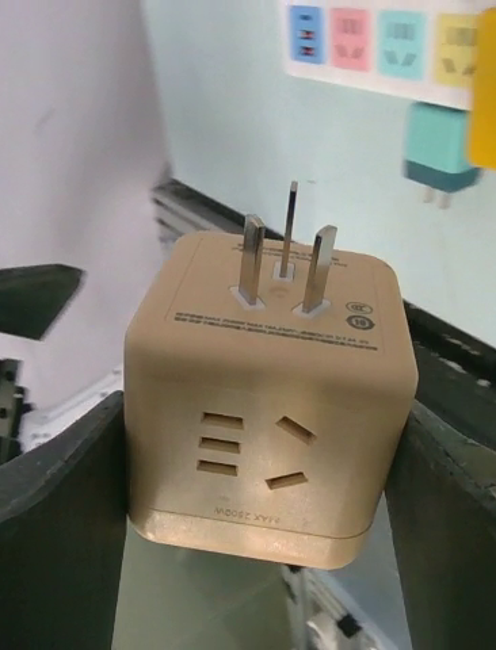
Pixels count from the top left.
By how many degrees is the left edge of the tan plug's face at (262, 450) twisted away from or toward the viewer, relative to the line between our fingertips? 5° away from the viewer
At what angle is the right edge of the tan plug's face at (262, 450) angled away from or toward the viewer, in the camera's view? 7° toward the viewer
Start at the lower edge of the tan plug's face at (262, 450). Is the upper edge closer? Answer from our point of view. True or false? True
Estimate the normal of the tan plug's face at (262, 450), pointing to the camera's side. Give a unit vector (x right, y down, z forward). (-0.11, 0.52, -0.85)
